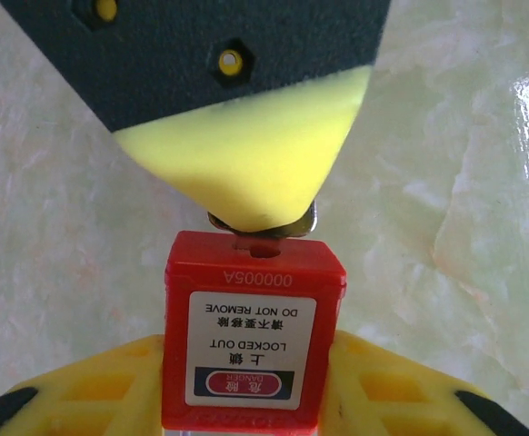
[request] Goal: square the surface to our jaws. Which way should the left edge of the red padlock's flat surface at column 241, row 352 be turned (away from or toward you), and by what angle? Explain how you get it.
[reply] Normal (right, down, forward): [0.09, 0.33, -0.94]
Line between the fingertips: [1.00, 0.01, 0.06]
Result: turn it away from me by 2°
